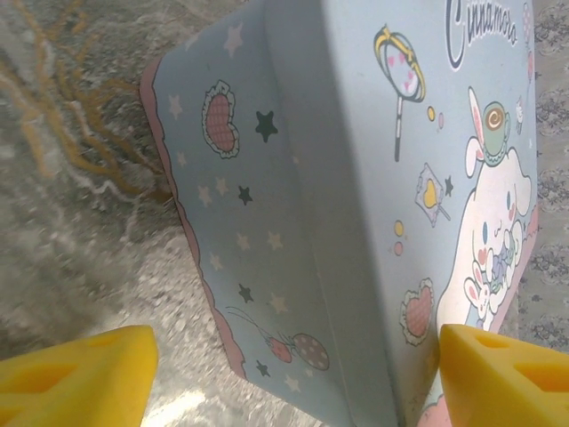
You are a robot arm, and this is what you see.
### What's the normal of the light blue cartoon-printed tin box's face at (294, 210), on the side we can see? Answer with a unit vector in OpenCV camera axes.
[-0.68, 0.36, -0.64]

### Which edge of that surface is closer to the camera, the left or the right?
Right

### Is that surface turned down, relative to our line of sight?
Yes

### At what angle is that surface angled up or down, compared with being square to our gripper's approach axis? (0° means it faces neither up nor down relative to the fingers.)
Down by 3 degrees

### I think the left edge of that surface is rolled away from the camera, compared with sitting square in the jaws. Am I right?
Yes

